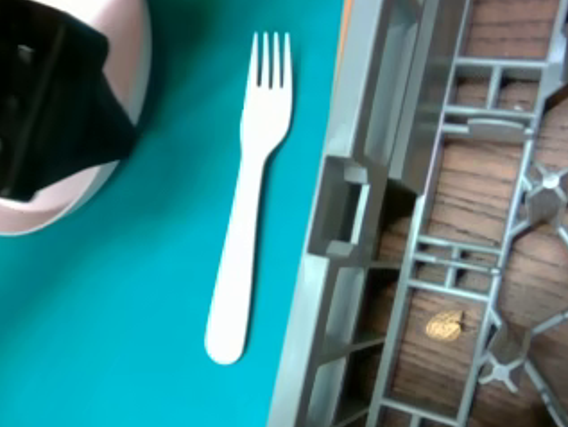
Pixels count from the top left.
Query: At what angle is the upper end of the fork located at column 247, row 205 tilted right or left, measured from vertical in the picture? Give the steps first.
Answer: Ends: upper column 280, row 33; lower column 217, row 362
Result: 11° right
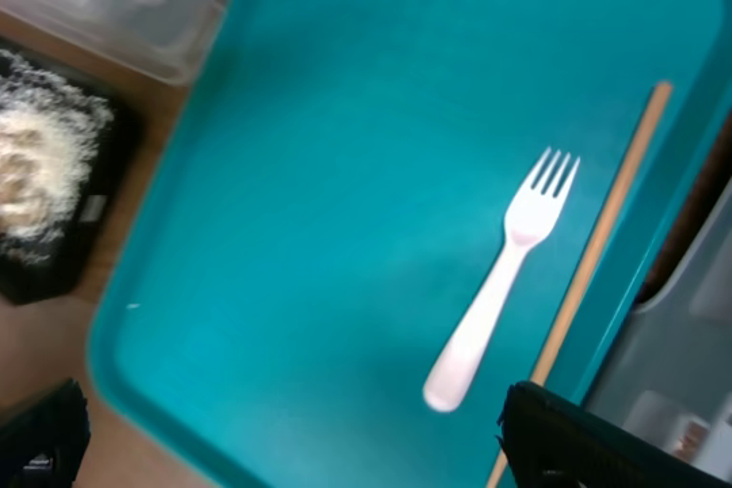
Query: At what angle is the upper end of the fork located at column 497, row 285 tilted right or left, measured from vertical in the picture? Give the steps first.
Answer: Ends: upper column 563, row 152; lower column 434, row 409
Result: 27° right
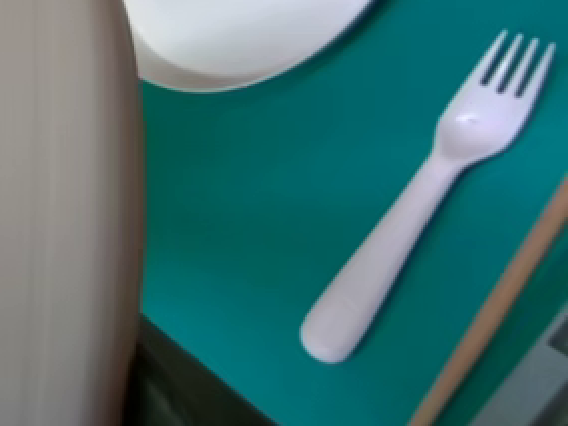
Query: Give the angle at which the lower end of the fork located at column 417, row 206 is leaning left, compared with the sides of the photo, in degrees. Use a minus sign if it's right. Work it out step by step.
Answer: Ends: lower column 313, row 356; upper column 534, row 39
Result: 35
